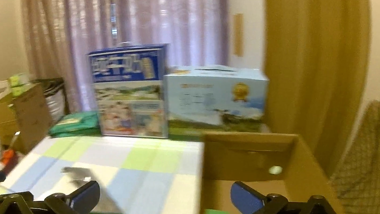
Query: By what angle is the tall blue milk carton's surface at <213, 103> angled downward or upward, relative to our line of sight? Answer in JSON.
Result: {"direction": "down", "degrees": 21}
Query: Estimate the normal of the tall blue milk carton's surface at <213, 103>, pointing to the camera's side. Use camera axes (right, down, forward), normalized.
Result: [-0.11, 0.37, -0.92]
